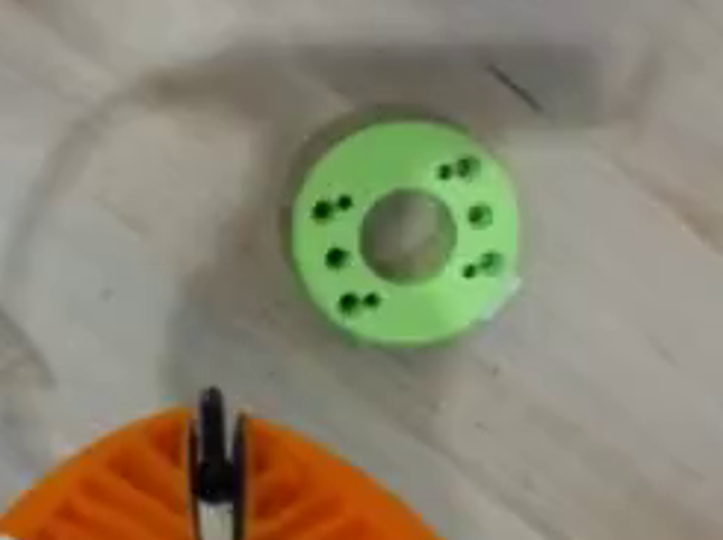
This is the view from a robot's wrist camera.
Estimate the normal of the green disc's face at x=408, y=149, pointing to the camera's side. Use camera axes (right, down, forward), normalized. (0.14, 0.12, -0.98)
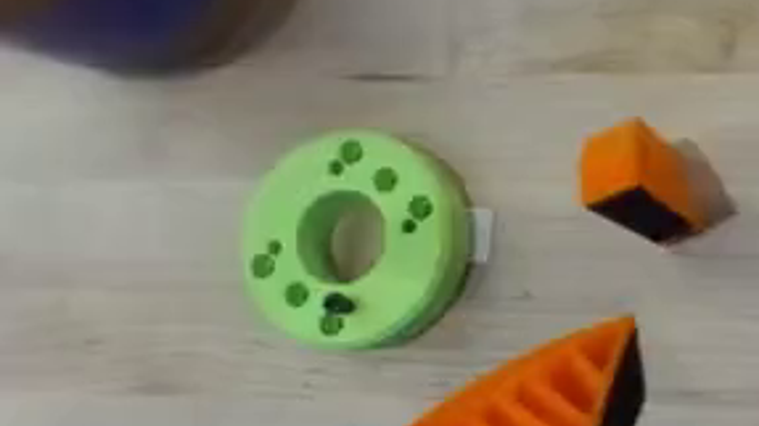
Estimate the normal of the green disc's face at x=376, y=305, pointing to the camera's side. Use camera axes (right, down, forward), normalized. (-0.50, -0.17, -0.85)
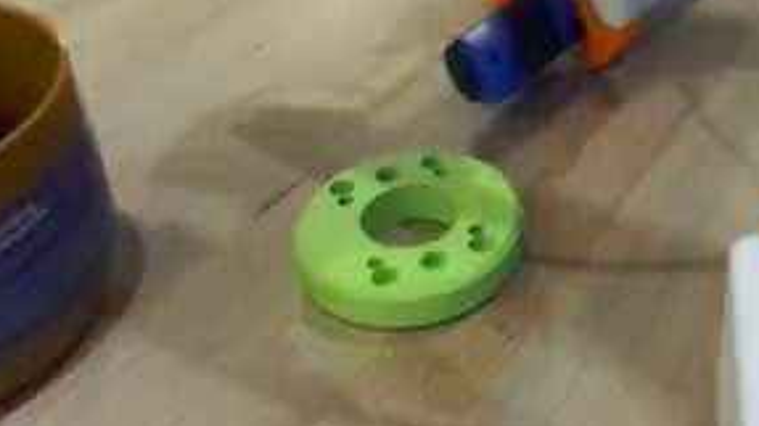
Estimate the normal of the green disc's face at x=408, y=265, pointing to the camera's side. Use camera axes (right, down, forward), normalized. (-0.14, -0.74, -0.66)
